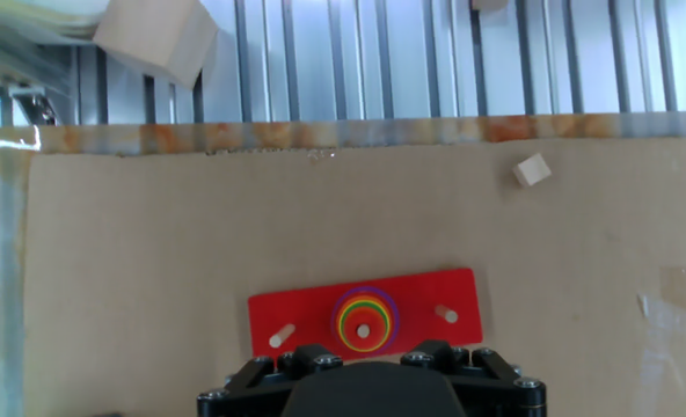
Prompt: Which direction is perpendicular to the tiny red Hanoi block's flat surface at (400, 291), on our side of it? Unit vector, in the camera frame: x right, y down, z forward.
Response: x=-0.05, y=-0.11, z=-0.99

